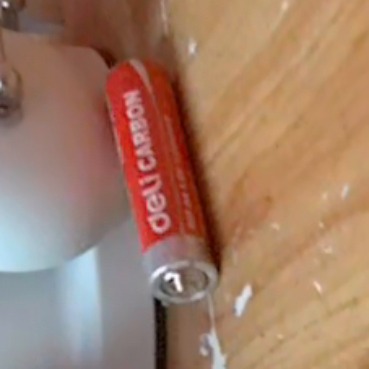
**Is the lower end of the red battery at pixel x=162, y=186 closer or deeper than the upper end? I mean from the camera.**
closer

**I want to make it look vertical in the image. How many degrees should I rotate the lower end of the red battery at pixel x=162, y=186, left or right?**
turn it left by 14 deg

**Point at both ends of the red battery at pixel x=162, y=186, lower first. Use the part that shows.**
x=191, y=303 and x=132, y=61

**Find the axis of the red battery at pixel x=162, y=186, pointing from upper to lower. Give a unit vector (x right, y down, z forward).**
[0.18, 0.80, -0.58]

